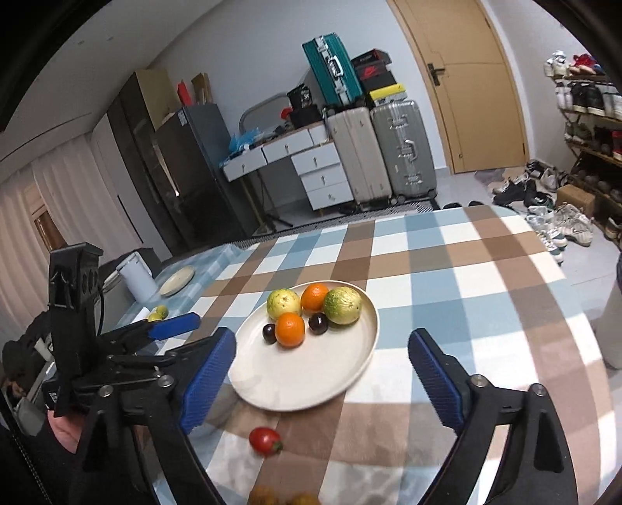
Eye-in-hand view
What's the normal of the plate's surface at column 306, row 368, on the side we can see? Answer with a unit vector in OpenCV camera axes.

[-0.36, -0.82, -0.45]

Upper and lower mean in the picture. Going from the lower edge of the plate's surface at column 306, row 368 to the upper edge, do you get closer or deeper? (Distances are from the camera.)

deeper

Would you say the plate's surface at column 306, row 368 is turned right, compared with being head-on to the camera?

no

